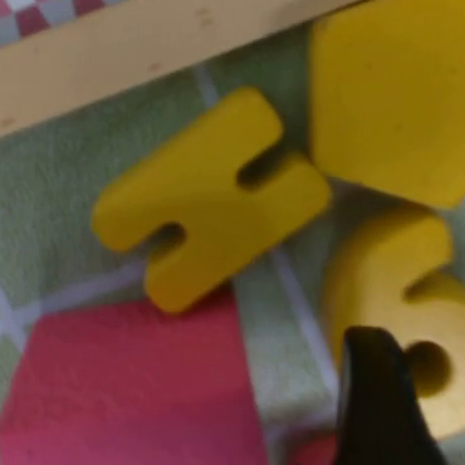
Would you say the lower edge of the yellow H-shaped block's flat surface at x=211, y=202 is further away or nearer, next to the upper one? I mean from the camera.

Further away.

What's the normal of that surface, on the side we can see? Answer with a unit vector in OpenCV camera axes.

(0.04, 0.29, -0.96)

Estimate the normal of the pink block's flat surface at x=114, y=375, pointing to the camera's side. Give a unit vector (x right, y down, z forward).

(-0.18, -0.91, -0.37)

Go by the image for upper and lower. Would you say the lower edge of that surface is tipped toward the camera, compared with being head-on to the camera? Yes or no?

Yes.

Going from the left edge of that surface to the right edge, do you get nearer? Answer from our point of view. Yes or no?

Yes.

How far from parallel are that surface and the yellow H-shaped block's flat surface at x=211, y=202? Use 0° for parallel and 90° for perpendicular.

86 degrees.

